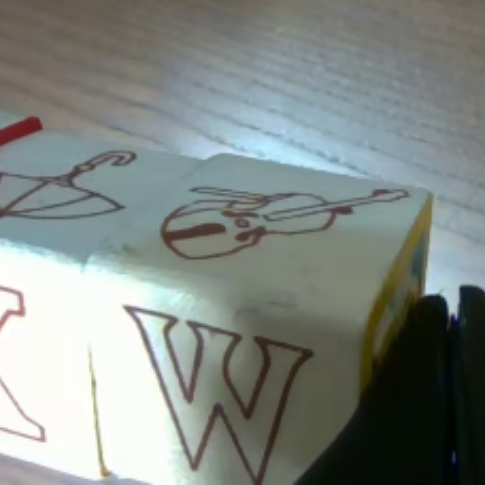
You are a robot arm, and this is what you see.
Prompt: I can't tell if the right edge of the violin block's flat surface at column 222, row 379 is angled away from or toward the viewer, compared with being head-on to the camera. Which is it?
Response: Toward the viewer

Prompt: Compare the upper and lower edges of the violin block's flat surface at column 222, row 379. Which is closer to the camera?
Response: The upper edge

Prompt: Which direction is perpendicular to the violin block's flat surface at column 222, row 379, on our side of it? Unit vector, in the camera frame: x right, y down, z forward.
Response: (-0.43, 0.45, -0.78)

